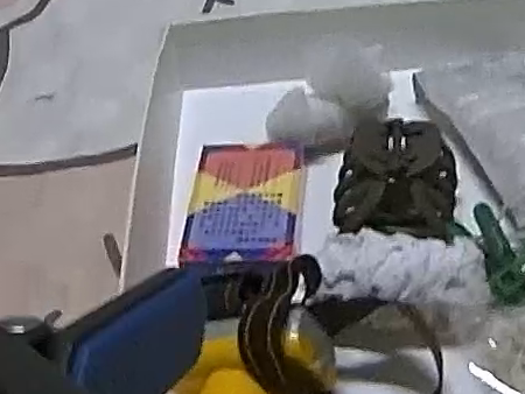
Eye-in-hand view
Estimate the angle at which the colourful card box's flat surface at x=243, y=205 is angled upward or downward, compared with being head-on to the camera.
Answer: Upward by 46°
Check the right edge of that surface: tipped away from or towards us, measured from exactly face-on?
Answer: Towards us
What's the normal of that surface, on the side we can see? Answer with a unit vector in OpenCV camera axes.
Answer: (-0.15, -0.71, -0.68)
